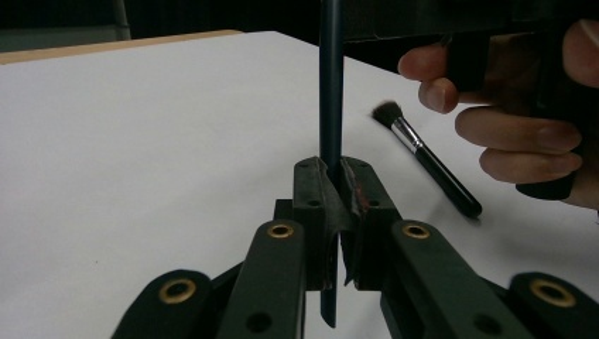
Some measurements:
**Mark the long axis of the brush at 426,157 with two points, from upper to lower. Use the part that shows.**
380,104 and 476,216

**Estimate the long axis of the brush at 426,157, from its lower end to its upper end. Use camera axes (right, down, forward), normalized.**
x=-0.22, y=-0.63, z=0.75

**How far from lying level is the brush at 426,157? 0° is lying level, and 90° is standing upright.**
2°

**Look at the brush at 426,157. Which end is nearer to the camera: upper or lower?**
Lower

